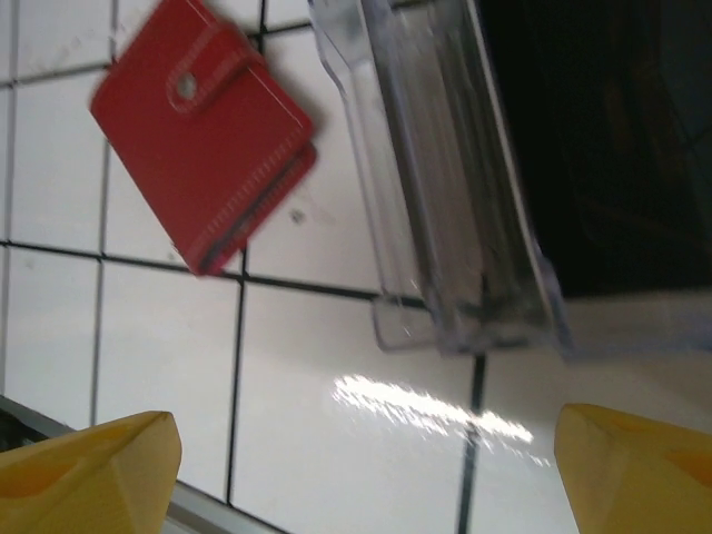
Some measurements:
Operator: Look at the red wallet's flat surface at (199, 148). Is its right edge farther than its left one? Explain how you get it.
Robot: Normal (right, down, forward): (-0.41, -0.02, -0.91)
Result: no
